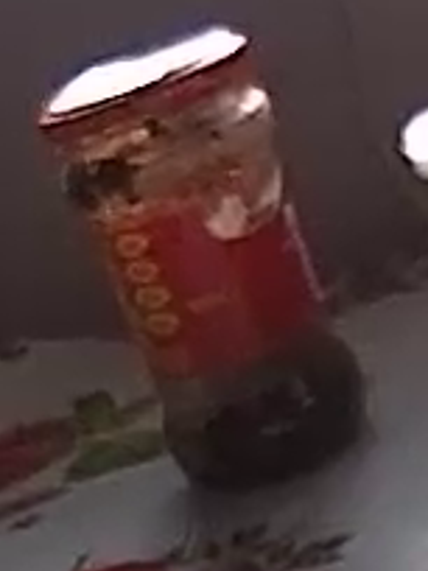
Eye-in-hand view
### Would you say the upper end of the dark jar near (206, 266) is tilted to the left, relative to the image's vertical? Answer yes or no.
yes

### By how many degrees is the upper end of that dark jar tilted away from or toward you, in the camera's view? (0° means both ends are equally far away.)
toward by 14 degrees

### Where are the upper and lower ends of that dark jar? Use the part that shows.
(131, 50) and (285, 481)

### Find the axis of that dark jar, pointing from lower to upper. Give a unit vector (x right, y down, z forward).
(-0.35, -0.91, -0.25)

